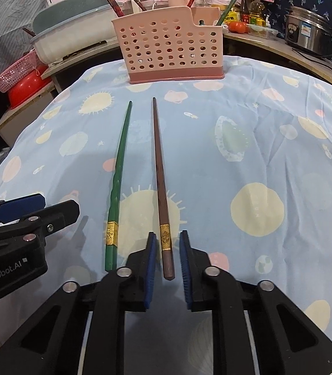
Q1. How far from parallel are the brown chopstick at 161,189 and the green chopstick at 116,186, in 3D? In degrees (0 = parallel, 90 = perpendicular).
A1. 1 degree

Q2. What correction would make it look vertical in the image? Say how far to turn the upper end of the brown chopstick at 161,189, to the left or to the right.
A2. Turn it 5 degrees to the right

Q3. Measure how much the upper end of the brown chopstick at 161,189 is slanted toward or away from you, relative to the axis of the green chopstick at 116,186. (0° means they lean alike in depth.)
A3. 1 degree toward me

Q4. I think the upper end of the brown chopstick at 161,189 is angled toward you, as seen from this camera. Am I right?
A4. No

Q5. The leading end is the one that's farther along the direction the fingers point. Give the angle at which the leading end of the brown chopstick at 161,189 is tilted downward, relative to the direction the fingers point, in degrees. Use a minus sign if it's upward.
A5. -42

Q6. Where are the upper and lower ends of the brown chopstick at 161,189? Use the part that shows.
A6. 154,97 and 170,280

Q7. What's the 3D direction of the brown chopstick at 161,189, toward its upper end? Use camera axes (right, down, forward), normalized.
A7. [-0.08, -0.81, 0.58]

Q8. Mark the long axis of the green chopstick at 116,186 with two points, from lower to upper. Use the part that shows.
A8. 110,272 and 131,101

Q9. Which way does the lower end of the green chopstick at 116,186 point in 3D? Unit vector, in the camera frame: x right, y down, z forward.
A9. [0.07, 0.80, -0.60]

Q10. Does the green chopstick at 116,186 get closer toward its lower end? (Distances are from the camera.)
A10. Yes

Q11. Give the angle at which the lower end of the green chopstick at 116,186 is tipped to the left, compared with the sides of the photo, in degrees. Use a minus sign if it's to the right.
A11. 7

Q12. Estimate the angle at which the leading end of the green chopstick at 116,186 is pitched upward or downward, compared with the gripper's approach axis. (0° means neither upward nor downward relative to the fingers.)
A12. 41 degrees upward

